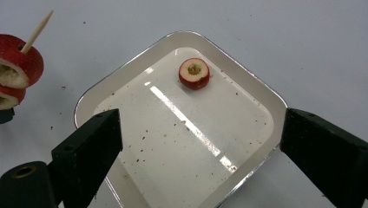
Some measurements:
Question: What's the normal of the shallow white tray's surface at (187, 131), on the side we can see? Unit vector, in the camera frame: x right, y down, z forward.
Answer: x=-0.10, y=-0.42, z=-0.90

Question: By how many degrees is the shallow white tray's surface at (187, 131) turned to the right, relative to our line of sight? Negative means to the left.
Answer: -5

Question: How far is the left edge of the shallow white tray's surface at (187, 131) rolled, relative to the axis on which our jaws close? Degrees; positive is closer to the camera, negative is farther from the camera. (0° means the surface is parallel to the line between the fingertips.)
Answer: -6

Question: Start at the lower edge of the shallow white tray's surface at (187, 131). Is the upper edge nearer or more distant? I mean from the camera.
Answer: more distant

